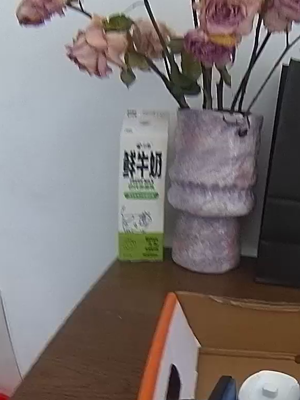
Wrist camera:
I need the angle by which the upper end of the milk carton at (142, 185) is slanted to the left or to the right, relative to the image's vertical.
right by 3°

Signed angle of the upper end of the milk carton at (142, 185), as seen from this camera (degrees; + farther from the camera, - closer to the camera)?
-12

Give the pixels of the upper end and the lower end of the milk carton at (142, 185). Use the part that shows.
(148, 110) and (140, 261)

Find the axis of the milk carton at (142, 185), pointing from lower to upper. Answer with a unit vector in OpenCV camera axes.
(0.04, -0.97, -0.23)

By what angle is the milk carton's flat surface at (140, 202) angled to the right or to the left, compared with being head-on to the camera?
left by 4°

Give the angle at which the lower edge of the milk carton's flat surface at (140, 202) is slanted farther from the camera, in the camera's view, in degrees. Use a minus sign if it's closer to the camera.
14

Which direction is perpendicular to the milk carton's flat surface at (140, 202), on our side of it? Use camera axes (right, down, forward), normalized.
(-0.05, 0.24, -0.97)

